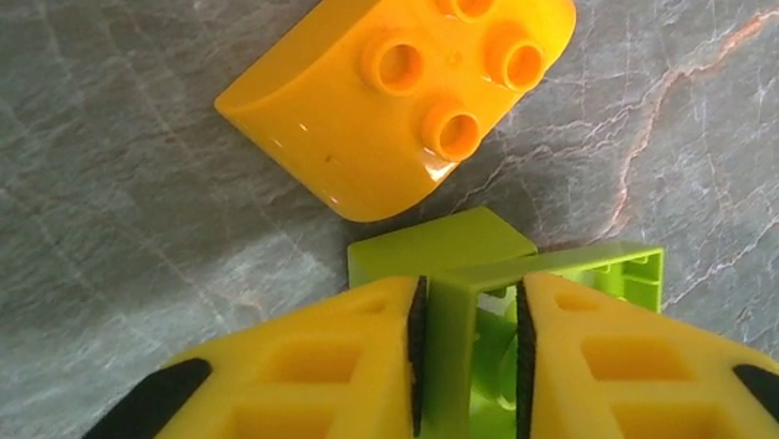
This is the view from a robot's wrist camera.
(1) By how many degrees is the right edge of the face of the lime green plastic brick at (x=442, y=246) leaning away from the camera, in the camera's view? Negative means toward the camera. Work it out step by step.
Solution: Normal (right, down, forward): (-0.06, -0.90, -0.44)
Result: -4
